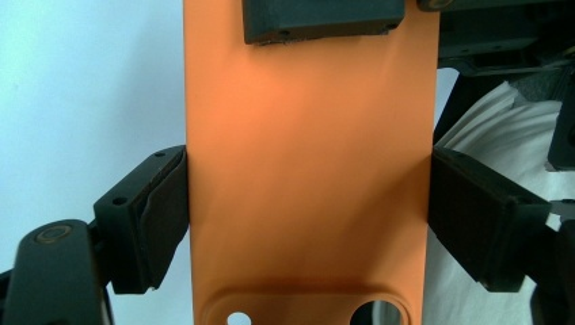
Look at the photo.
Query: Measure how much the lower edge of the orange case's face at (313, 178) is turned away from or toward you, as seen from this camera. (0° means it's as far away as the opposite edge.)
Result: away from me by 8 degrees
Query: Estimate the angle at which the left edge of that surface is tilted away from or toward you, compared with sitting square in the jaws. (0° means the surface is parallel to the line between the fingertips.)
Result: toward me by 2 degrees
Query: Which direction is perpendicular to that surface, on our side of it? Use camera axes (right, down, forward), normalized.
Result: [0.03, 0.08, -1.00]
